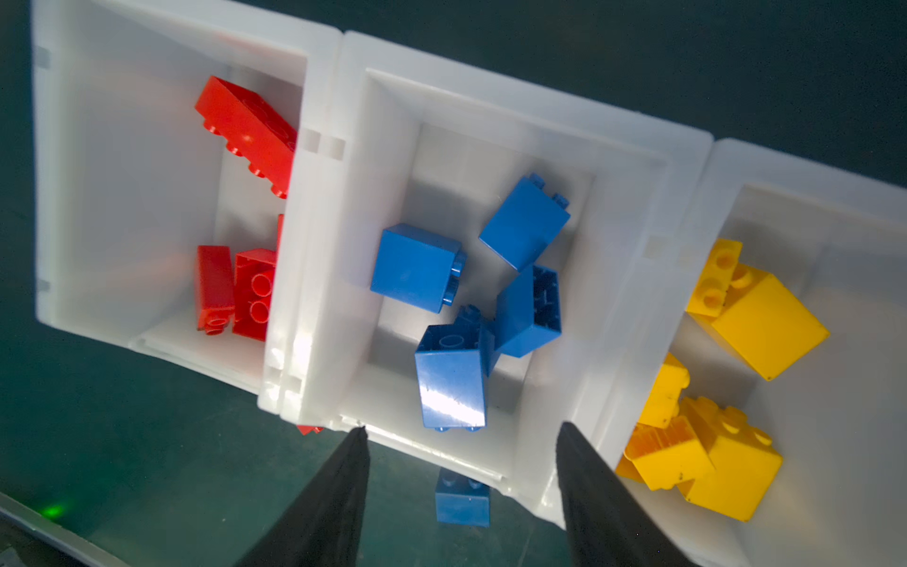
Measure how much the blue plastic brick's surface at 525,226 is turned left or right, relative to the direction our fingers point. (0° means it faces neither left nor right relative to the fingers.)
8° left
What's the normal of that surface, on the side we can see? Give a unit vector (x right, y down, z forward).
(-0.12, 0.23, -0.97)
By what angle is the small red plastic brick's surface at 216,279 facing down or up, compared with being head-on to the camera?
32° up
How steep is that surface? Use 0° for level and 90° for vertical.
55°
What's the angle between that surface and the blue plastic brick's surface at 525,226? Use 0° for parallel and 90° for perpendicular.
54°
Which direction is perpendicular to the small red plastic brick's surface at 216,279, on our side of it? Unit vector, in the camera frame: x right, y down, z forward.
(0.37, -0.52, -0.77)
